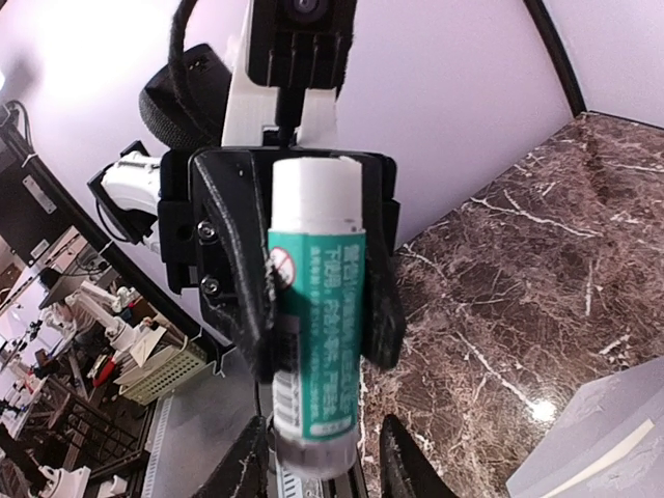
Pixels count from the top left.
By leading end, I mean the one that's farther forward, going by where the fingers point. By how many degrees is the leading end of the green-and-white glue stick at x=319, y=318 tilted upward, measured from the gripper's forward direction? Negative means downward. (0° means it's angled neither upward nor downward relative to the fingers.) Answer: 70
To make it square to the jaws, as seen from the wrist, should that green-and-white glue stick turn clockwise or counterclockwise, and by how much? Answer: turn it 1° CCW
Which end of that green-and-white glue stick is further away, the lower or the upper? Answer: lower
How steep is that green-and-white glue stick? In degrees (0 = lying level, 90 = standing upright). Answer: 47°
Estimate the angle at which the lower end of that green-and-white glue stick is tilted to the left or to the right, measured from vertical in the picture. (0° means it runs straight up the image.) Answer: 0°
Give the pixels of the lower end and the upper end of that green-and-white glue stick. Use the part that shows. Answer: x=319, y=478 and x=320, y=157
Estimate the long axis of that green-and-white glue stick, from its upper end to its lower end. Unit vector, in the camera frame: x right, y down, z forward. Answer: [-0.01, 1.00, 0.10]
